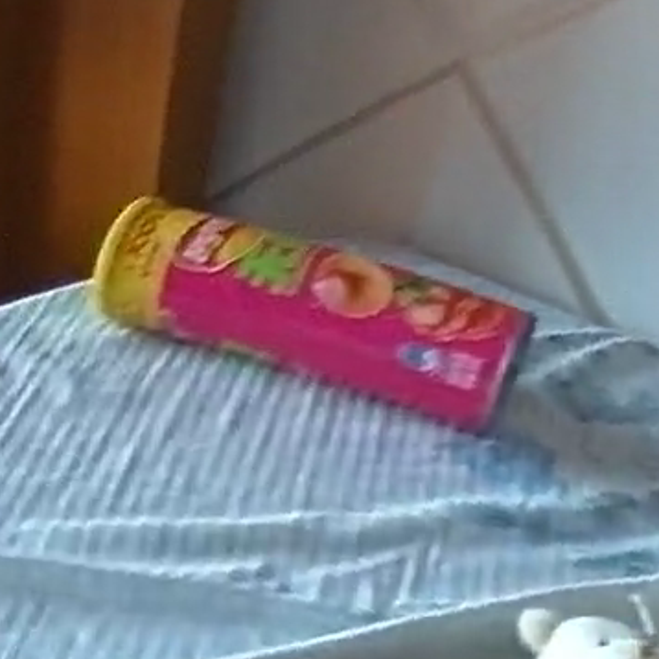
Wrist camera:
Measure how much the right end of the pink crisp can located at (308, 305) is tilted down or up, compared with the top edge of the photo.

18 degrees down

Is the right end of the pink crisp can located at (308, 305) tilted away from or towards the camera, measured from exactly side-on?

Towards

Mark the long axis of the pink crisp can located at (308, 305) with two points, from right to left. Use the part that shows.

(510, 377) and (101, 247)

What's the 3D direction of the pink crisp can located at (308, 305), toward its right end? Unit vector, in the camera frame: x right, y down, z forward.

(0.92, 0.33, -0.23)

